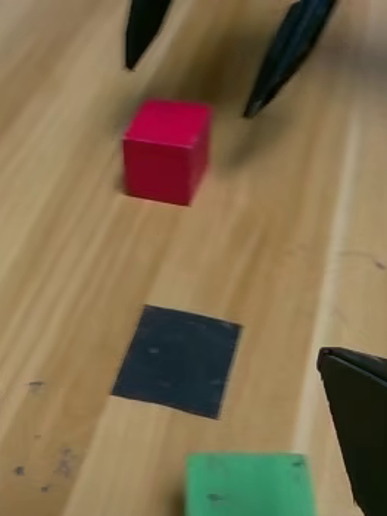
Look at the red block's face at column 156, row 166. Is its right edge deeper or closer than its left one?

closer

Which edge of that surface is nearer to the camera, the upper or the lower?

upper

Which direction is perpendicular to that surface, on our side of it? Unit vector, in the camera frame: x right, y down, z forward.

(-0.29, 0.59, -0.75)

